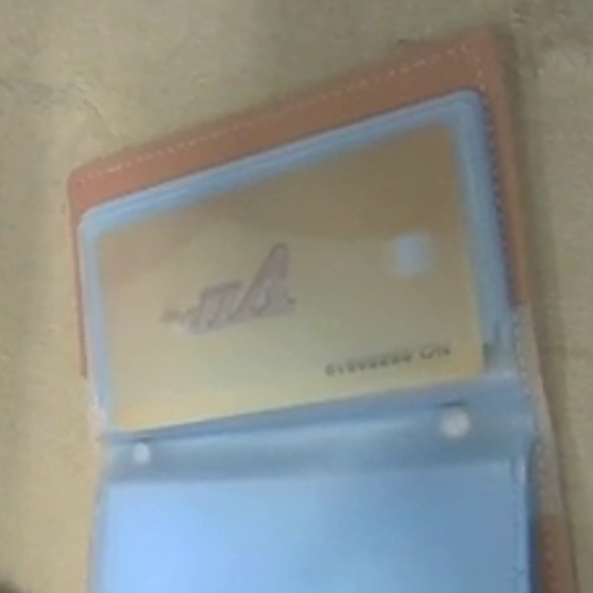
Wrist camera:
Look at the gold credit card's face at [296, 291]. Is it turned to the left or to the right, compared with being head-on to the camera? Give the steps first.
Normal (right, down, forward): x=-0.46, y=-0.14, z=-0.88
Result: Left.
